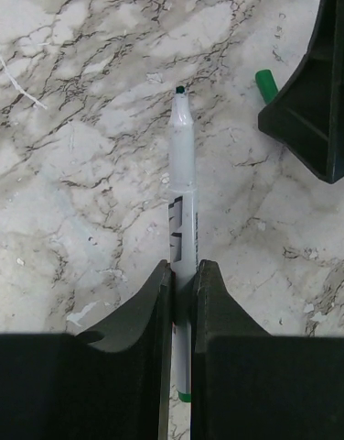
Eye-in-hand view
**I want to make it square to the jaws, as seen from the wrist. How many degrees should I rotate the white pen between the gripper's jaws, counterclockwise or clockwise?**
turn it 1° counterclockwise

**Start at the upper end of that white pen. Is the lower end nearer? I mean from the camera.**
no

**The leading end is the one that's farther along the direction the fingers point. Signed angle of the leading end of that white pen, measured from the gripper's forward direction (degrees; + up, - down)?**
52

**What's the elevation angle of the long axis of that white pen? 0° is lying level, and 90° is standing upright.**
18°

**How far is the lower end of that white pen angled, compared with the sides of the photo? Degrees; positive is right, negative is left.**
0

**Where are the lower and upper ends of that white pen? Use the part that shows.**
(183, 402) and (183, 86)

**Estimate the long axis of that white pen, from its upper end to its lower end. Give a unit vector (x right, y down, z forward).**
[0.01, 0.98, 0.19]

